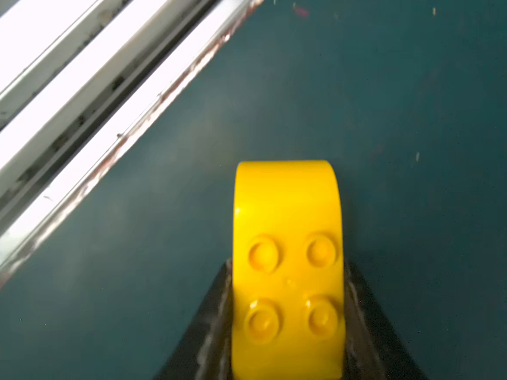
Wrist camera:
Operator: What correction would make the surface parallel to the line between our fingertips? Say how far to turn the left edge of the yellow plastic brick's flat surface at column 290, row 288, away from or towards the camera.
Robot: Turn it 4° away from the camera.
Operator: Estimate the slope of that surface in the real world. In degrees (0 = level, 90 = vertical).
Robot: 2°.
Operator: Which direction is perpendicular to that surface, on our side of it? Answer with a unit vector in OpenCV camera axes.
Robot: [-0.02, 0.03, -1.00]
